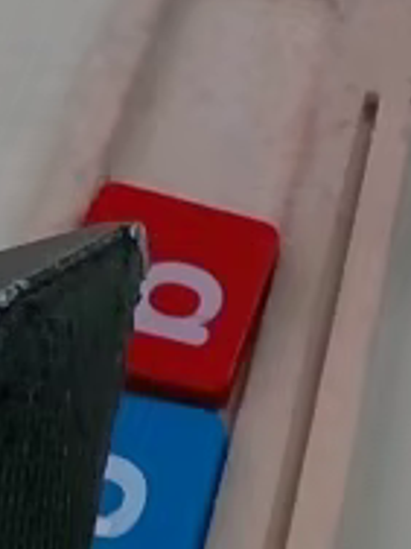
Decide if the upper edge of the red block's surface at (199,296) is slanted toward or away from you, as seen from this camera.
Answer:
away
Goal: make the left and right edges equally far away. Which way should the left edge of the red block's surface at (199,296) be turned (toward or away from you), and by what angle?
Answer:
0 deg
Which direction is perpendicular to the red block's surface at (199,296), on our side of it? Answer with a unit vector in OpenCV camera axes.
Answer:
(0.00, -0.46, -0.89)
